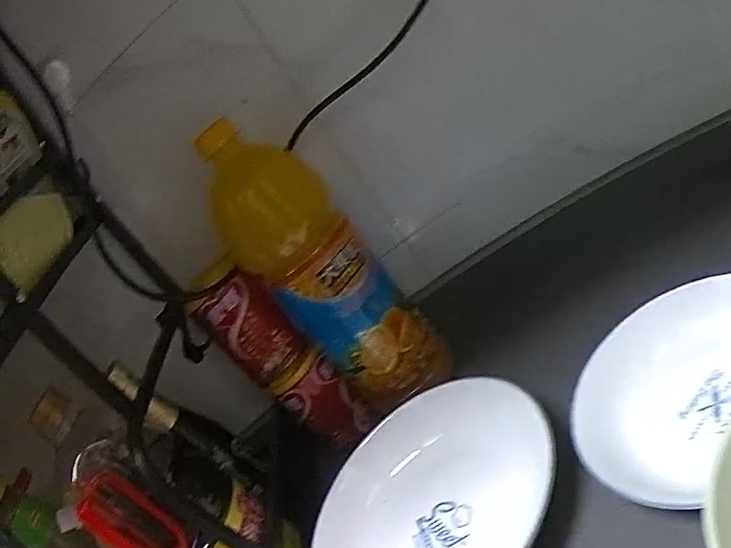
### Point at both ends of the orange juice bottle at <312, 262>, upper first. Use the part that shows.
<212, 123> and <424, 398>

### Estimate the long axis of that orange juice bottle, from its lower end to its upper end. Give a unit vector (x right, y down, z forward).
x=-0.61, y=-0.75, z=-0.25

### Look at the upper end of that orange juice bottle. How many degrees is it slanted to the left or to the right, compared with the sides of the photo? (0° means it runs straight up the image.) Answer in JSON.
{"direction": "left", "degrees": 38}

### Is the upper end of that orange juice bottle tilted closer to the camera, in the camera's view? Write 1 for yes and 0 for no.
1

